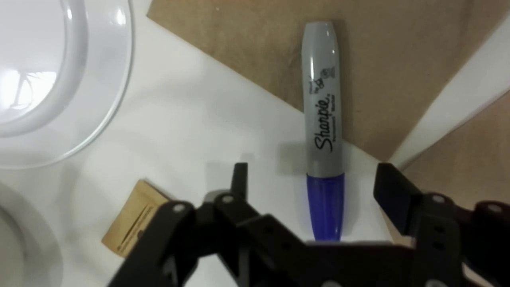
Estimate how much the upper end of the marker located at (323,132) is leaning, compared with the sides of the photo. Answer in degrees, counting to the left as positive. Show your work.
Ends: upper (319,21); lower (326,240)
Result: 2
